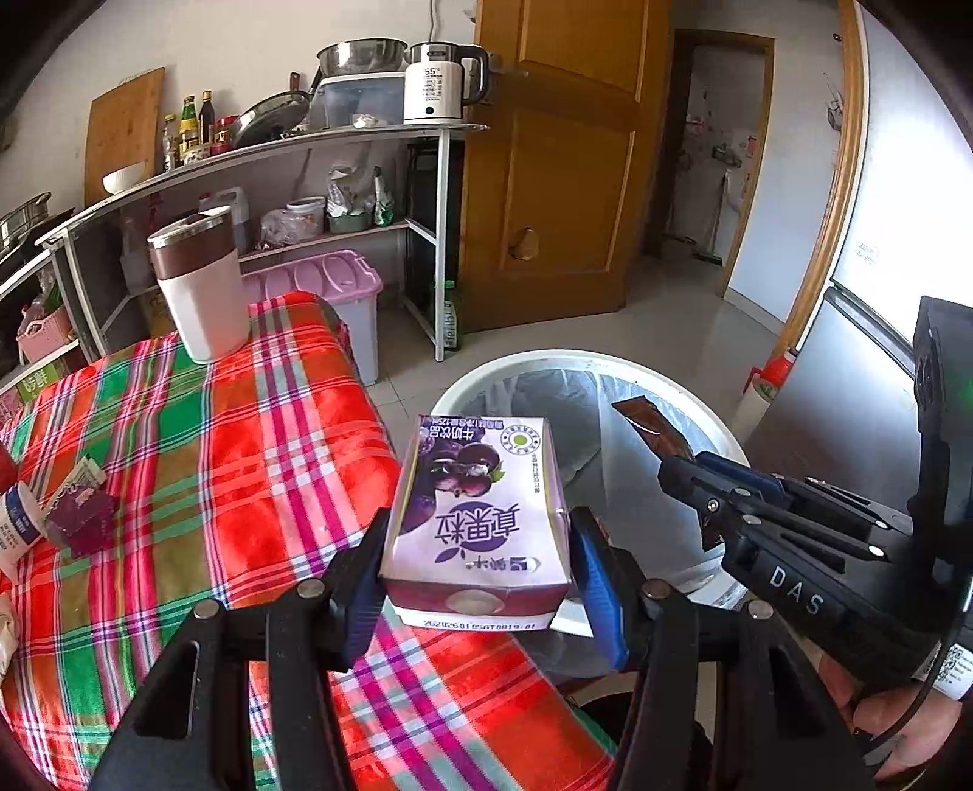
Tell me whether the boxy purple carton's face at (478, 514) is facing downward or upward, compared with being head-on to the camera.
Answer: upward
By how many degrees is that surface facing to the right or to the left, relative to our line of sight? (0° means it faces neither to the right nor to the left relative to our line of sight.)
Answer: to the right by 4 degrees
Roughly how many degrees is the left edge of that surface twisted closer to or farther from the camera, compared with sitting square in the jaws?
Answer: closer to the camera by 3 degrees
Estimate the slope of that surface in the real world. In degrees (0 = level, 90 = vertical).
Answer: 2 degrees
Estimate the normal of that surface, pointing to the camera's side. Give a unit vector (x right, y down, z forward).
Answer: [0.07, -0.80, -0.60]
